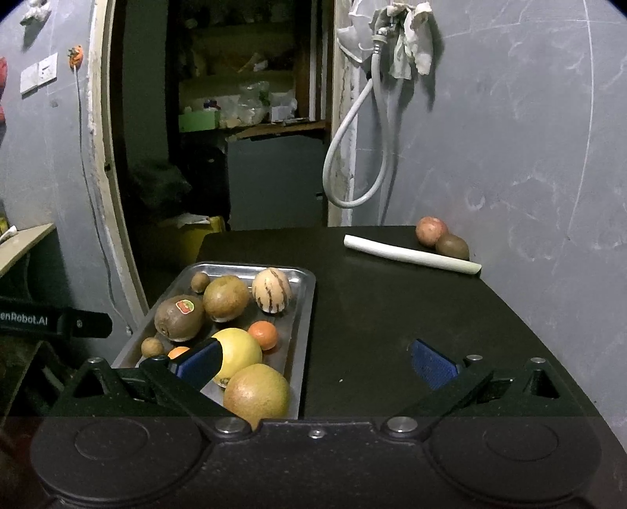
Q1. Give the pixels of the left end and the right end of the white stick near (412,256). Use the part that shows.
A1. (343,242) and (481,271)

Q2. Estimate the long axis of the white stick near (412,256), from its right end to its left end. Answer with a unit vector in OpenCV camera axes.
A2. [-0.93, -0.19, 0.30]

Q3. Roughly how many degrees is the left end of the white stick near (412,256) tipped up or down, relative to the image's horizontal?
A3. up by 12°

